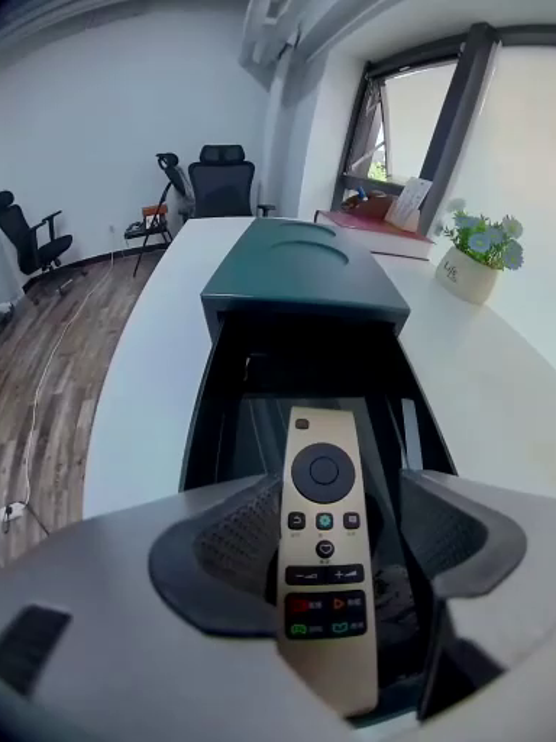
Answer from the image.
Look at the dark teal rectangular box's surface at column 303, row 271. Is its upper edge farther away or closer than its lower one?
Farther away
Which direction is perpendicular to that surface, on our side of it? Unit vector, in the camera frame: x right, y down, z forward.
x=-0.02, y=-0.66, z=-0.75
